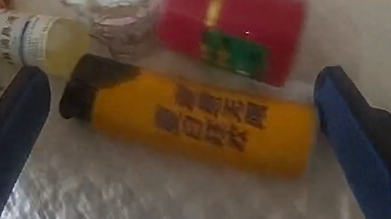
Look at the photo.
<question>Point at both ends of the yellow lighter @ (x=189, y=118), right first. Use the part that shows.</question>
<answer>(x=314, y=145) and (x=66, y=81)</answer>
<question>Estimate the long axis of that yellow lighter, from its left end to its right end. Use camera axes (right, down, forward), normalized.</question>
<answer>x=0.96, y=0.25, z=-0.14</answer>
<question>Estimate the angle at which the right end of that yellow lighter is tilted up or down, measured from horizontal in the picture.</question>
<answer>Down by 15 degrees.</answer>
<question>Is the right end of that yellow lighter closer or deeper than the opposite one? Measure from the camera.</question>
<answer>Closer.</answer>
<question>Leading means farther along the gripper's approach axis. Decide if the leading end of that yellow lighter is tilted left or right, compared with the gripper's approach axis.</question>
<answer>Left.</answer>
